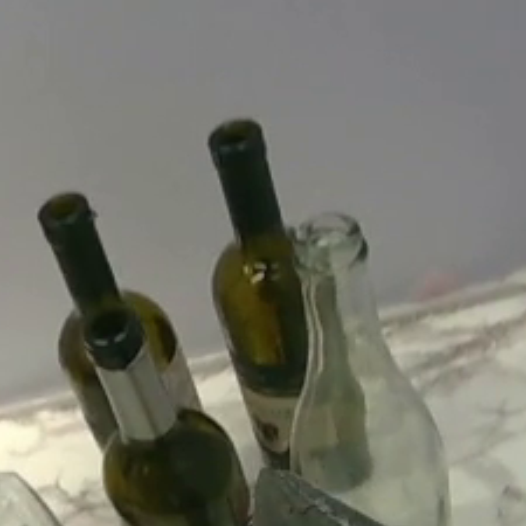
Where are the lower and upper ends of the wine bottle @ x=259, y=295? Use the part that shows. x=277, y=469 and x=240, y=118
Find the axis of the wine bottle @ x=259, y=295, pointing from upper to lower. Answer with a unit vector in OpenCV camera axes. (0.09, 0.86, 0.51)
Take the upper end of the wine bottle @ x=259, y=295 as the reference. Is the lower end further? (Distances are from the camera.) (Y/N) Y
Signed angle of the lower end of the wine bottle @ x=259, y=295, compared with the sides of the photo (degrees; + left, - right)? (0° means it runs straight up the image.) -6
